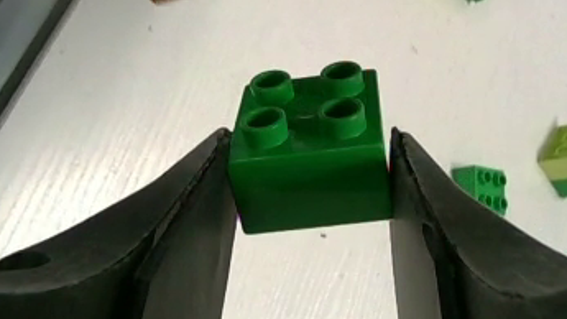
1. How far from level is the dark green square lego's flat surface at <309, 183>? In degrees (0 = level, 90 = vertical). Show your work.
Normal (right, down, forward): x=-0.08, y=0.56, z=-0.82
Up: x=0.56, y=-0.11, z=-0.82
Result: 55 degrees
